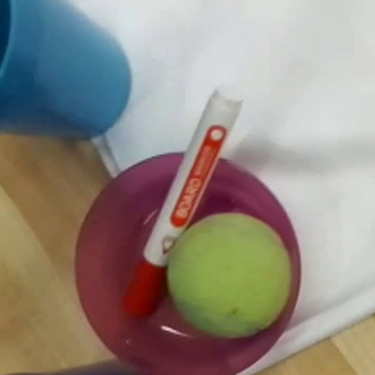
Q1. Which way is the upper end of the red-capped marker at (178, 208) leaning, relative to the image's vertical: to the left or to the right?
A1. right

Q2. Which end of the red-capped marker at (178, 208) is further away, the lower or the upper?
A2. lower

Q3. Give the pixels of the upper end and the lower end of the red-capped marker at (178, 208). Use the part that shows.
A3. (228, 96) and (131, 315)

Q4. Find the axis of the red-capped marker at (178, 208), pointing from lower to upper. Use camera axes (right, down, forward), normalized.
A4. (0.37, -0.80, -0.48)

